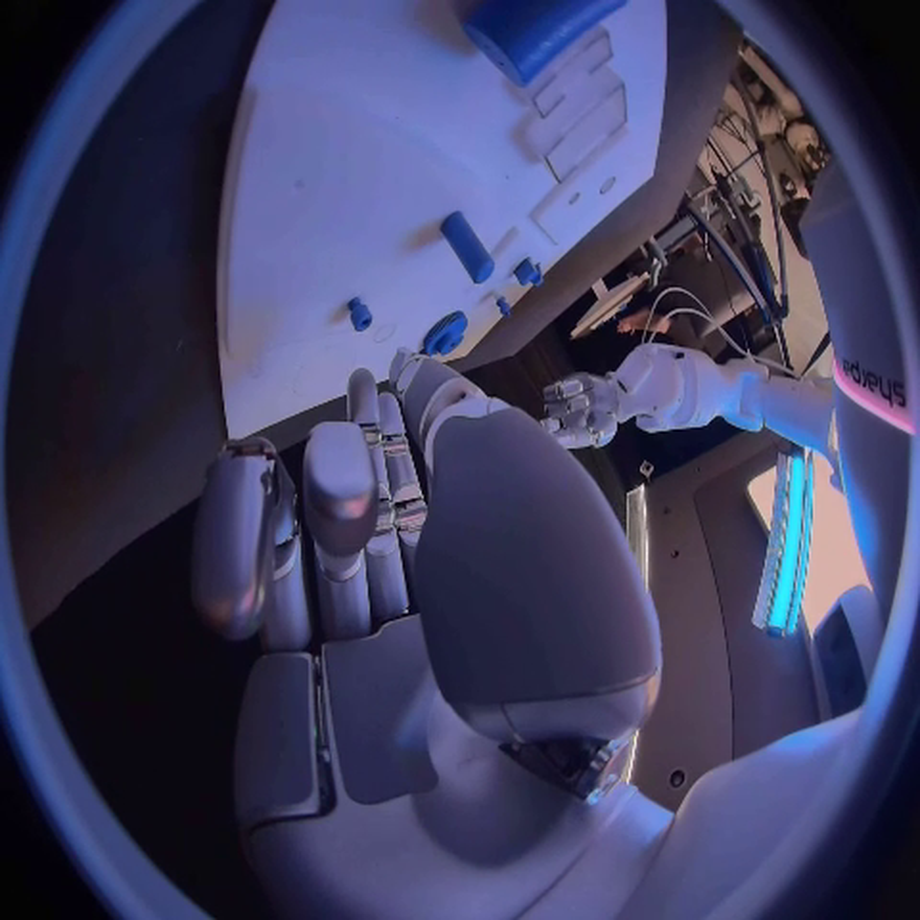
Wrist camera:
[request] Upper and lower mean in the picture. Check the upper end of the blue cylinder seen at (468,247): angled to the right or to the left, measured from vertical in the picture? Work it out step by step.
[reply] Ends: upper (448,216); lower (487,277)
Result: left
